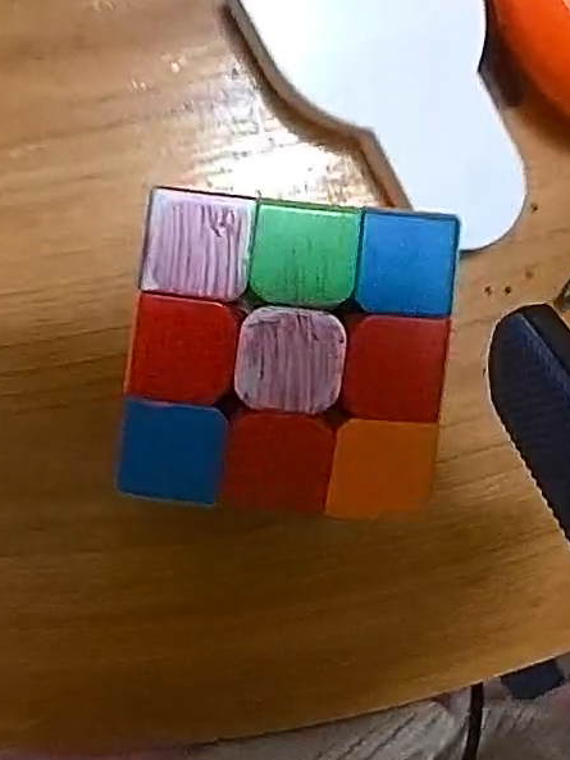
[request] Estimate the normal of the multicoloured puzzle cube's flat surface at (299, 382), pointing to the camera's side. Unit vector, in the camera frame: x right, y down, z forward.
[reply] (0.08, 0.14, -0.99)
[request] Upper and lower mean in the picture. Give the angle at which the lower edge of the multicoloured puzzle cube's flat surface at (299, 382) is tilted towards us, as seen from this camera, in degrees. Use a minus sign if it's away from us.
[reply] -8
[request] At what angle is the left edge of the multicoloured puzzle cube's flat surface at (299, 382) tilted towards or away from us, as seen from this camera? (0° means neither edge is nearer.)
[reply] Towards by 6°.
